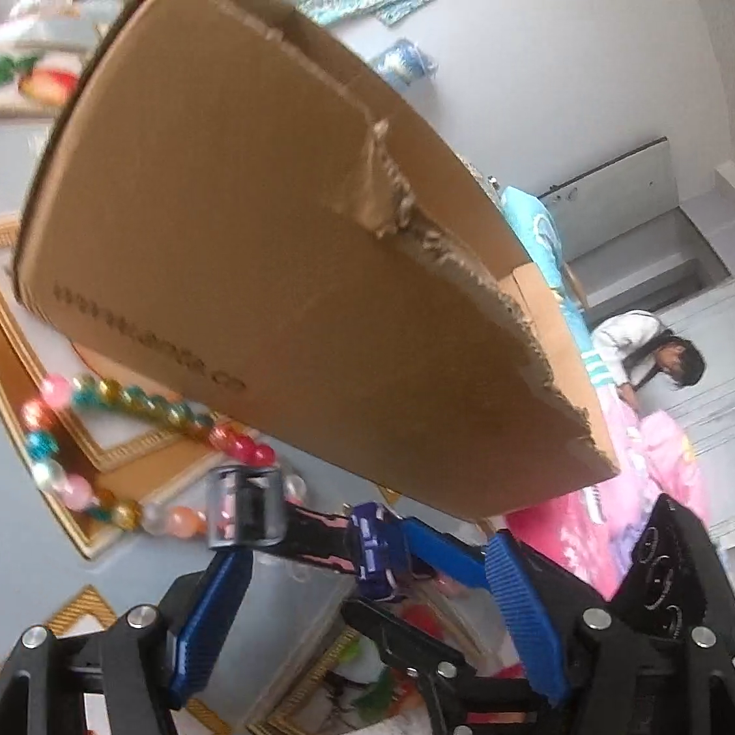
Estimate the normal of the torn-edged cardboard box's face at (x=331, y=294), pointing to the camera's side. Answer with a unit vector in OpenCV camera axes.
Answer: [-0.01, 0.77, -0.64]
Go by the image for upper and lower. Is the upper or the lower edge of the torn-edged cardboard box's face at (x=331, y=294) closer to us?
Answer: The upper edge
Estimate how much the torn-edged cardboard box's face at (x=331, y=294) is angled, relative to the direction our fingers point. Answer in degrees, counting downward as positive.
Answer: 45
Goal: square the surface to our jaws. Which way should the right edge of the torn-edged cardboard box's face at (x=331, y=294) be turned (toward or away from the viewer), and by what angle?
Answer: Turn it 1° away from the viewer
